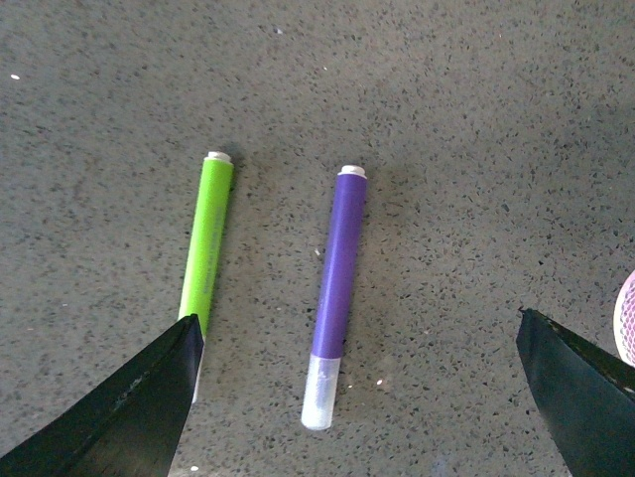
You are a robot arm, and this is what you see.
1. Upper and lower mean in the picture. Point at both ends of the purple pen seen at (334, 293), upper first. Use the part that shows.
(353, 165) and (314, 430)
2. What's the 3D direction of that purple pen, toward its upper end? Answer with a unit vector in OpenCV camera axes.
(0.15, -0.99, 0.06)
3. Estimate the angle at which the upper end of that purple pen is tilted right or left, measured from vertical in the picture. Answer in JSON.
{"direction": "right", "degrees": 8}
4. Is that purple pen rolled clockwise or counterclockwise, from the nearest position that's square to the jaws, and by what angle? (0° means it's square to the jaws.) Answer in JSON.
{"direction": "clockwise", "degrees": 9}
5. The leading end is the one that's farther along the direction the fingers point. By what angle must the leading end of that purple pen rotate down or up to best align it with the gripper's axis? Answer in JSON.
{"turn": "down", "degrees": 58}
